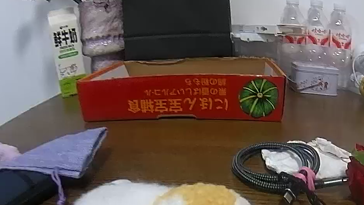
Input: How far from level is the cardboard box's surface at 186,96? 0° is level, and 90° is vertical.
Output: 88°.
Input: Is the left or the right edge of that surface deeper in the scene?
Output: Left.
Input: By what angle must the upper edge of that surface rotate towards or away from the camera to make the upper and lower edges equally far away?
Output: Turn it 17° away from the camera.
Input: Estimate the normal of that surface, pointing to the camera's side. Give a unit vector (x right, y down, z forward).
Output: x=-0.15, y=0.31, z=-0.94
